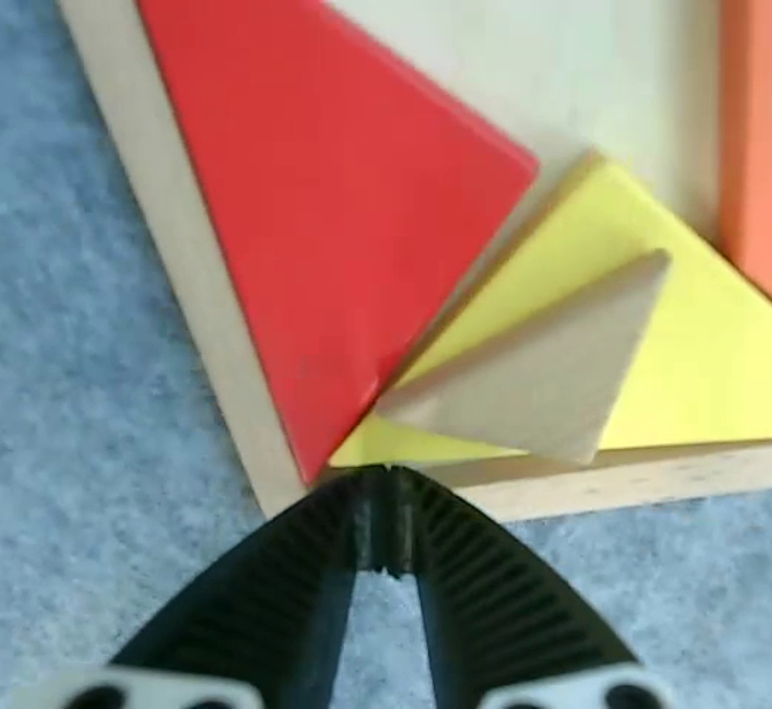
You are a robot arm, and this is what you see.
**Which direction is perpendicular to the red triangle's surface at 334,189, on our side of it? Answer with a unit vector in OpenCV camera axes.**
x=-0.09, y=0.43, z=-0.90

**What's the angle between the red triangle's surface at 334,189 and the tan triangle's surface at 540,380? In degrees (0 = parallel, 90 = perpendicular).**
1°

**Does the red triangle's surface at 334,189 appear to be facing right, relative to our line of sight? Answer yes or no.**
no

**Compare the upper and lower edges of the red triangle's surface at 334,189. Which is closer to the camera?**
the upper edge

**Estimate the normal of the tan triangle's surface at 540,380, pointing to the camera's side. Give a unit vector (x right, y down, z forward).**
x=-0.08, y=0.44, z=-0.89

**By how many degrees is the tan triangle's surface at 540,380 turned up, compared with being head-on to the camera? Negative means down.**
-29

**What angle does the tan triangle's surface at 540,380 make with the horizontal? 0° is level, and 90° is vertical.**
1°

